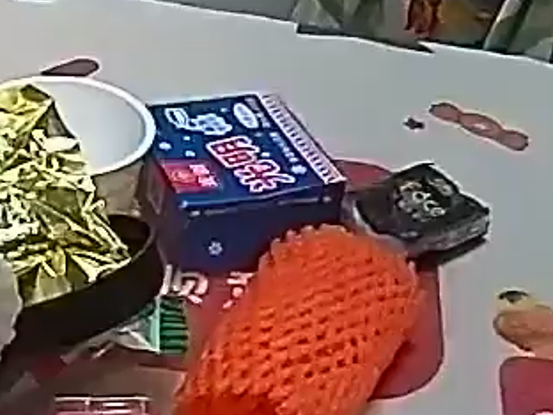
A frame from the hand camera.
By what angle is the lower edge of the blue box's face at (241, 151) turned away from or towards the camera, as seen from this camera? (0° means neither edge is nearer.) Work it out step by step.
Normal (right, down, forward): [0.13, -0.80, -0.59]
Result: Towards the camera by 56 degrees

